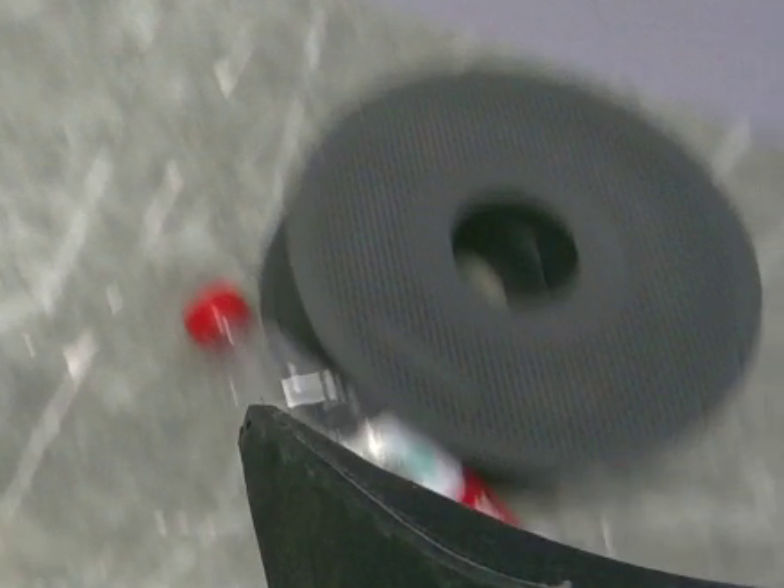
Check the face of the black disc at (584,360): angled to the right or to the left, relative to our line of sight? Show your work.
Normal (right, down, forward): (0.33, -0.38, -0.86)
Result: right
